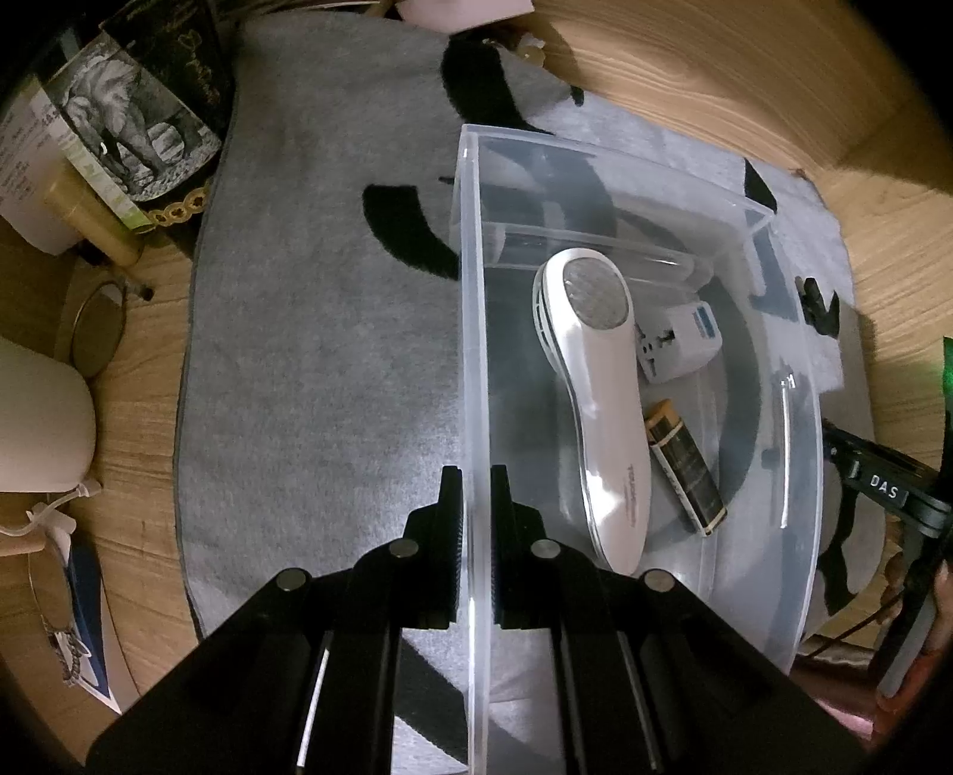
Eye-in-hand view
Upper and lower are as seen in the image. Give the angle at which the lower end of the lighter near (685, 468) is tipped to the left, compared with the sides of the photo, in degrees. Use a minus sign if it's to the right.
-28
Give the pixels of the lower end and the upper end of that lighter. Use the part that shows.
(716, 530) and (651, 407)
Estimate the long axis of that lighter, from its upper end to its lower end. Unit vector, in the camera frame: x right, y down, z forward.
(0.56, 0.83, -0.07)
